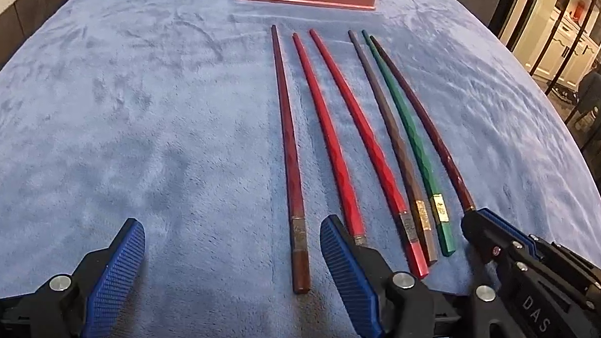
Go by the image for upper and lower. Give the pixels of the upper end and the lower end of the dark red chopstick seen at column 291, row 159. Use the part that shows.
column 273, row 25 and column 302, row 294

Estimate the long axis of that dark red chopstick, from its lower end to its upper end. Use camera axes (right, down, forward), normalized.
[-0.10, -0.82, 0.57]

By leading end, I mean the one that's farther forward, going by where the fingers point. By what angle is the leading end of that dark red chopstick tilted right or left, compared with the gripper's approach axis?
Right by 3°

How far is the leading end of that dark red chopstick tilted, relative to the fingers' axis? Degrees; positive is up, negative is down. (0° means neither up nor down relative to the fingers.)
34

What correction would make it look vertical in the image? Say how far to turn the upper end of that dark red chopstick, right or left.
Turn it right by 6°

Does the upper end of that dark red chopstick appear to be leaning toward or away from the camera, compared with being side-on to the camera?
Away

